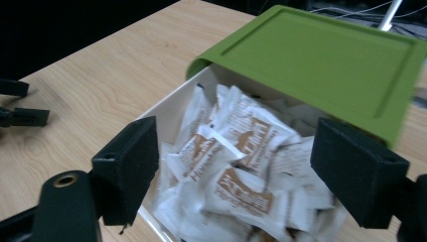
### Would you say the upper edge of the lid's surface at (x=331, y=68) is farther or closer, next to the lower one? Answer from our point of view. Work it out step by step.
Normal (right, down, forward): x=-0.06, y=-0.67, z=-0.74
Result: farther

